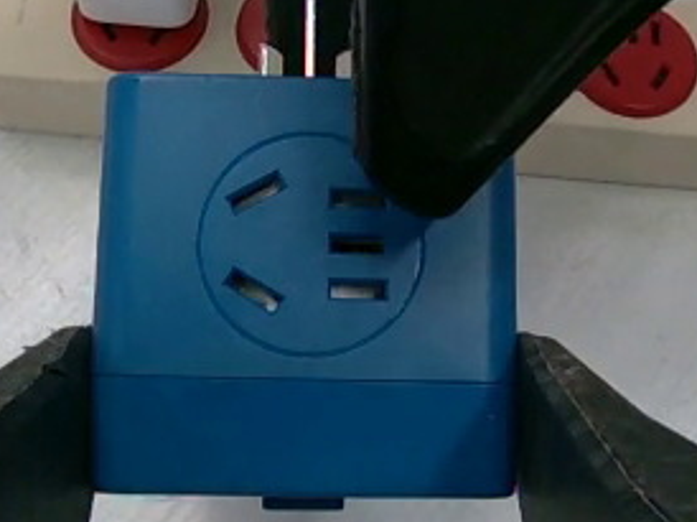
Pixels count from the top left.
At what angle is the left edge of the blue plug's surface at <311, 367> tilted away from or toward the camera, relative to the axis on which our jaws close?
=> Toward the camera by 3°
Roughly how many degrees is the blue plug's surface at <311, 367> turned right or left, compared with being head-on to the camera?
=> 0°
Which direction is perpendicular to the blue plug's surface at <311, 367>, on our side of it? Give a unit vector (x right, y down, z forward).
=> x=0.04, y=-0.14, z=-0.99
